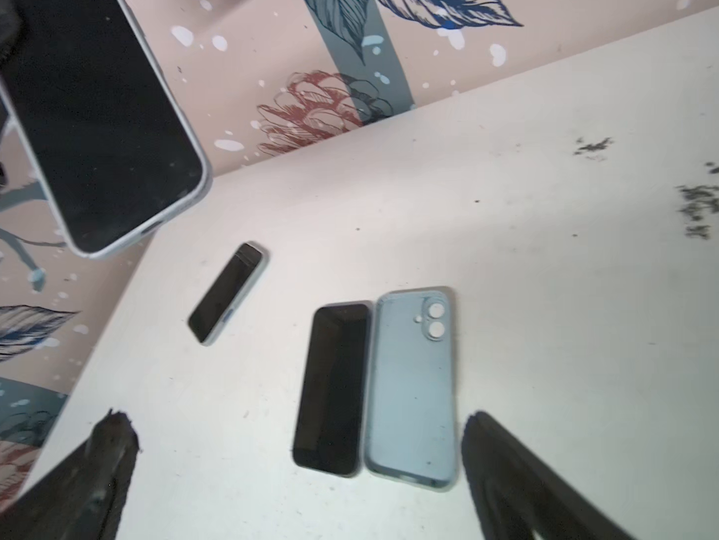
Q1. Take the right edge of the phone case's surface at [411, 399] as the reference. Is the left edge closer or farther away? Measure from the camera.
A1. Farther away.

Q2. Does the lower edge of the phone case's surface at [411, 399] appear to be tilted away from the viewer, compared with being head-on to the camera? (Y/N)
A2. N

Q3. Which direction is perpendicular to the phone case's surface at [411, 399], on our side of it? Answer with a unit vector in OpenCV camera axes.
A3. (-0.42, -0.48, -0.77)

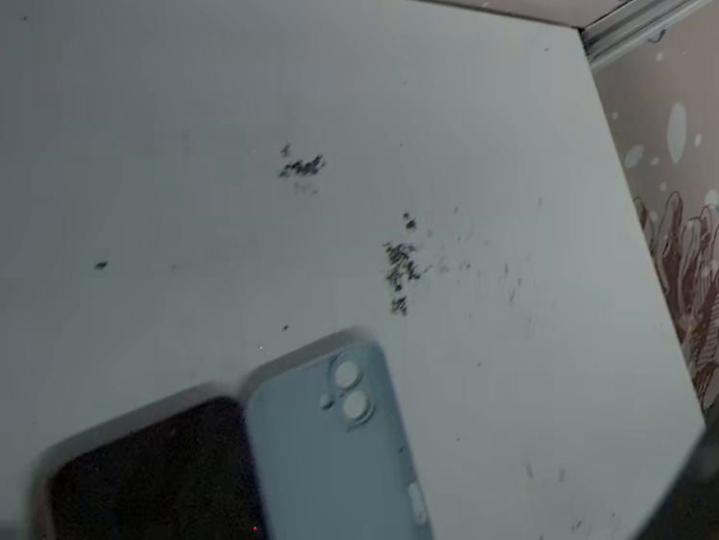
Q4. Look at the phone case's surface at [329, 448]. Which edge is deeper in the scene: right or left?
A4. Right.

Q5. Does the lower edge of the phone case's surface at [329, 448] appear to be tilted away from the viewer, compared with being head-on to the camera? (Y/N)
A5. N

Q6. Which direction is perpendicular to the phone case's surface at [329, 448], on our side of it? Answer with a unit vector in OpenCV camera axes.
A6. (0.60, -0.34, -0.72)

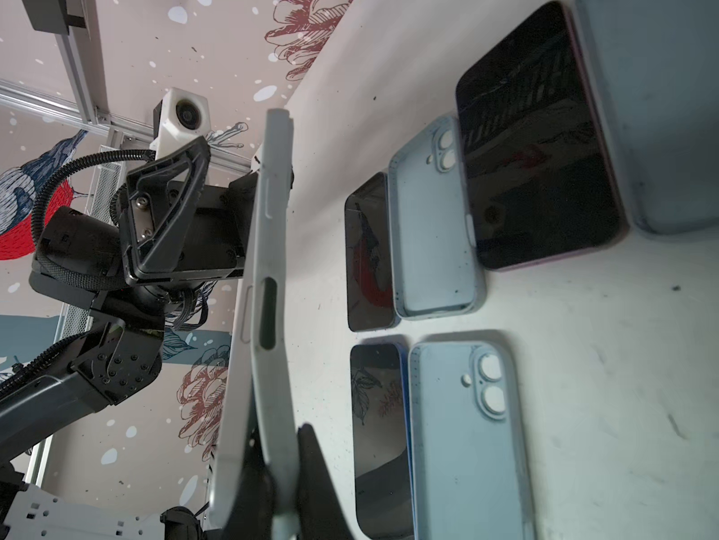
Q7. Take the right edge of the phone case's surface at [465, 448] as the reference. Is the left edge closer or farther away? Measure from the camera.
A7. Farther away.

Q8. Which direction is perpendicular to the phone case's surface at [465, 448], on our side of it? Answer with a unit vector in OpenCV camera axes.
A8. (-0.80, -0.15, -0.58)

